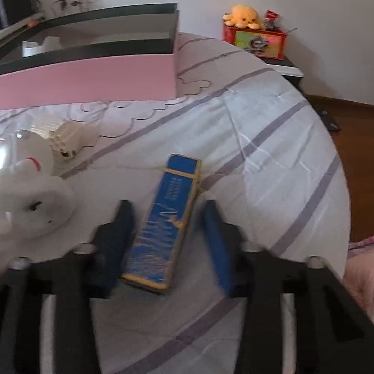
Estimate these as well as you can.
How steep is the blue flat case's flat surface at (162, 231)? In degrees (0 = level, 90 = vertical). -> 2°
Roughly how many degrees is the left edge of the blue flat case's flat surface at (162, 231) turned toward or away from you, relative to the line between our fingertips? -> 1° away from me
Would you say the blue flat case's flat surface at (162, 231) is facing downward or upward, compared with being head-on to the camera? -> upward
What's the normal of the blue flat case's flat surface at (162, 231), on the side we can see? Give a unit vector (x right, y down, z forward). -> [0.05, -0.57, -0.82]
